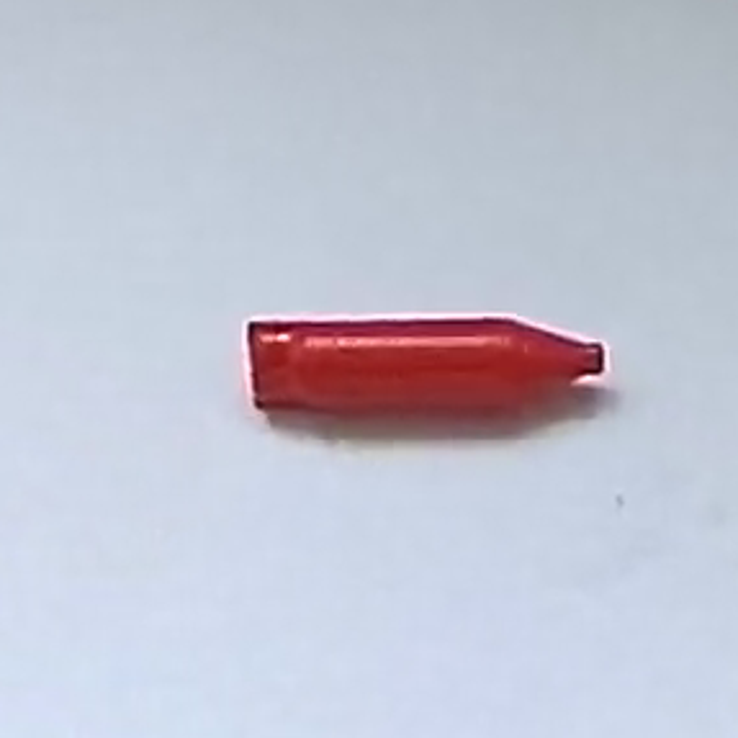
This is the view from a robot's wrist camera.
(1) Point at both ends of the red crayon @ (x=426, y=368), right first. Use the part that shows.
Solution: (x=605, y=365) and (x=247, y=368)
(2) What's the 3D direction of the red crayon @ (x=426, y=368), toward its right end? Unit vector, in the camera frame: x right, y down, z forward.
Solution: x=0.99, y=0.00, z=-0.10
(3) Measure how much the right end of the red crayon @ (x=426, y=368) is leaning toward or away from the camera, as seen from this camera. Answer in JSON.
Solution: {"direction": "toward", "degrees": 4}
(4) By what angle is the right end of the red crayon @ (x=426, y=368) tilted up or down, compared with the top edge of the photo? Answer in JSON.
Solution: {"direction": "up", "degrees": 1}
